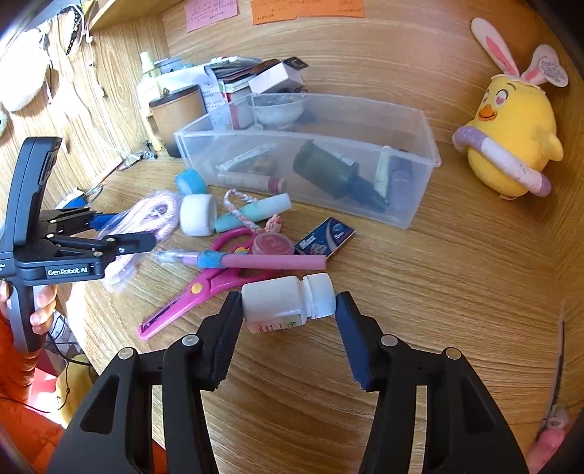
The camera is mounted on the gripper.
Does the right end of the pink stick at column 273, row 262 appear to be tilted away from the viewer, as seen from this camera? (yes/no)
No

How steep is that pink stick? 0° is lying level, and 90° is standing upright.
8°

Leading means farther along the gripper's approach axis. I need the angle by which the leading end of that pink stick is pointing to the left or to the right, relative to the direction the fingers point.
Left by 72°

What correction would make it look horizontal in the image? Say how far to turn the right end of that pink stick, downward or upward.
Turn it up by 2°

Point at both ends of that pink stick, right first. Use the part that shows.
column 326, row 263 and column 221, row 259

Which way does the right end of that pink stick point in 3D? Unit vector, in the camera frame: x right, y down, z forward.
(0.96, 0.00, -0.29)

